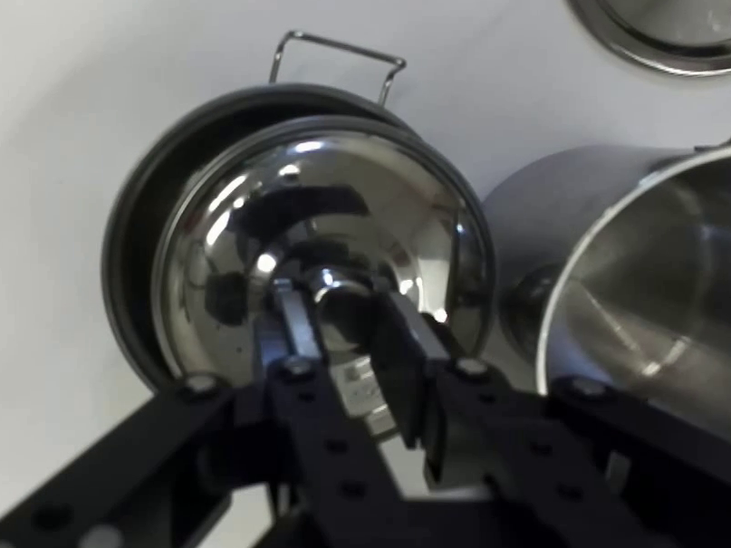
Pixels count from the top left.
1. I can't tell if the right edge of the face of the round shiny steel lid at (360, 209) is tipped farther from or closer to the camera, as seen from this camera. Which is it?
Farther
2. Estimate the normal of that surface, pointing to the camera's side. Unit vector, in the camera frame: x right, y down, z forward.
(0.25, 0.07, -0.97)
